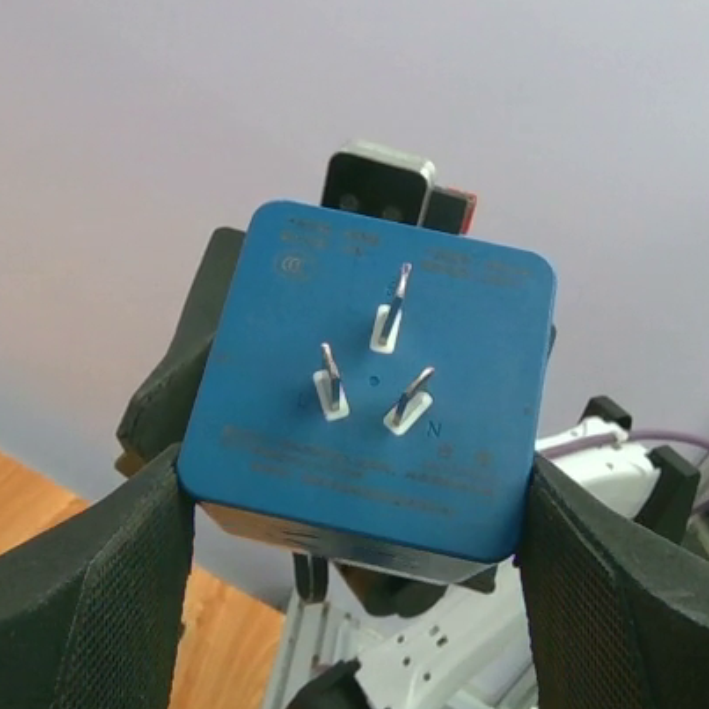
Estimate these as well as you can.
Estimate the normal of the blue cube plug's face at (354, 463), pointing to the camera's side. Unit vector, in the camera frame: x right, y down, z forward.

(-0.01, -0.33, -0.94)

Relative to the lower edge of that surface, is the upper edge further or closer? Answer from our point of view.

further

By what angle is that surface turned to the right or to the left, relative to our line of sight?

1° to the left

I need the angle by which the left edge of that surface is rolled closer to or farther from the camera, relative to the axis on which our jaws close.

0°

